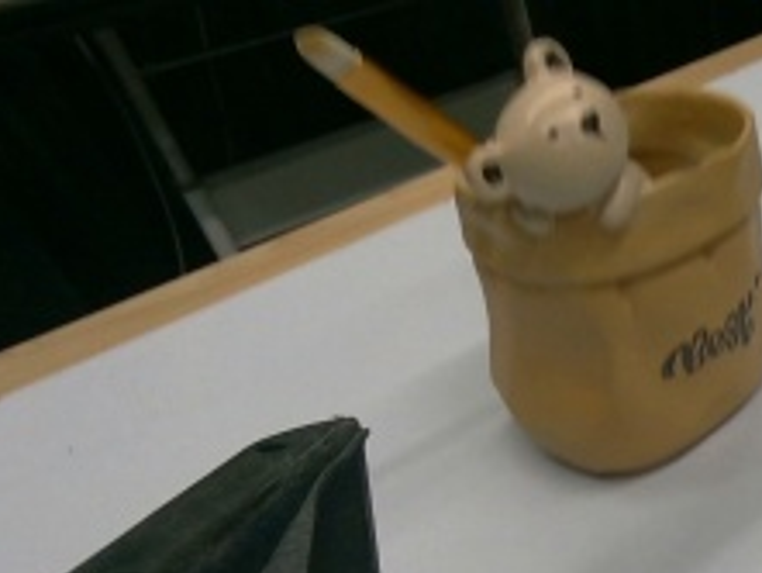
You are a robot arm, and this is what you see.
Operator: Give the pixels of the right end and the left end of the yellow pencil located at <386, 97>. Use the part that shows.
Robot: <468, 155> and <294, 32>
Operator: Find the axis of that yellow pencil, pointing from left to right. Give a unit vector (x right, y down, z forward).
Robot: x=0.70, y=0.28, z=0.66
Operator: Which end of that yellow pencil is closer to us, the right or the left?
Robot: left
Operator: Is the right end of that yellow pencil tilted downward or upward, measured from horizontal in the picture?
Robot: down
